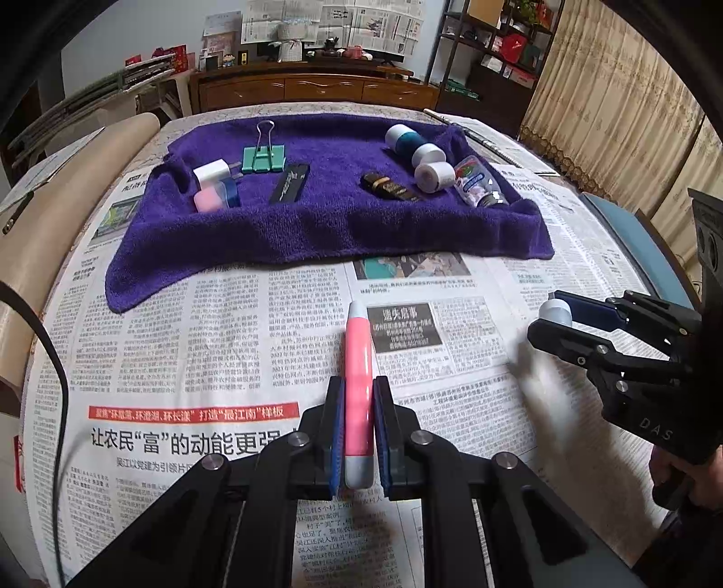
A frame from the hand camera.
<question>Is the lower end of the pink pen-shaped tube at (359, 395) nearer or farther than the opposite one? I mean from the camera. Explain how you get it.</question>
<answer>Ends: lower (361, 490); upper (357, 300)
Axis, upper to lower (right, down, forward): x=0.03, y=0.82, z=-0.57
Result: Nearer</answer>
